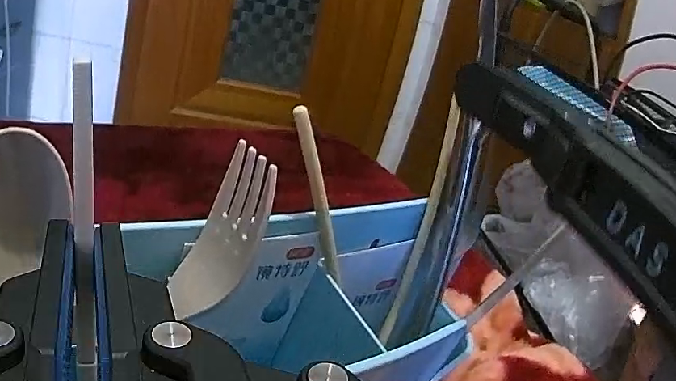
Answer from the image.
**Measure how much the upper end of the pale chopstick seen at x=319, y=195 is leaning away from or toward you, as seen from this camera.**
32 degrees toward me

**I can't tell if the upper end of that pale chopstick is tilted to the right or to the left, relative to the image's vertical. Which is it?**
to the left

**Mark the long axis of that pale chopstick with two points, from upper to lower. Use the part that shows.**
x=298, y=106 and x=335, y=286

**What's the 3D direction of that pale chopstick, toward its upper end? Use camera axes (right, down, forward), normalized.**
[-0.17, -0.84, -0.51]

